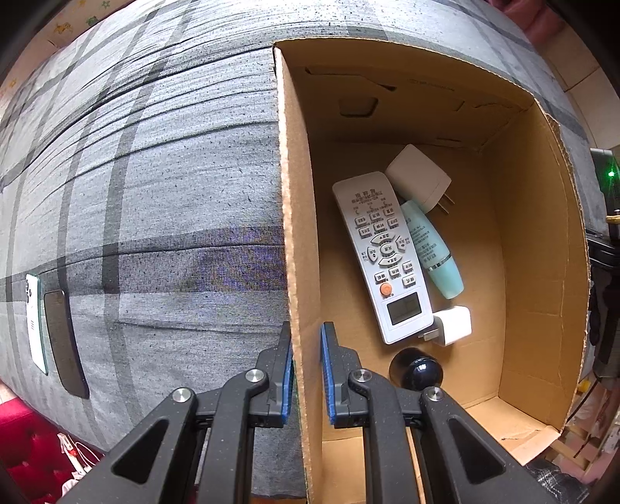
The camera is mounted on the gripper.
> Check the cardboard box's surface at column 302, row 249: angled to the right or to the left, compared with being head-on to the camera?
Right
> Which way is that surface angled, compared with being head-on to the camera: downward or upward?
Up
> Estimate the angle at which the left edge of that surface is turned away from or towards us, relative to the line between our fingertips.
73° towards
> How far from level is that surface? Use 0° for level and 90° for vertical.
75°
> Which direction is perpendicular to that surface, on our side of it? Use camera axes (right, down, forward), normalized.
(0.97, -0.10, -0.24)
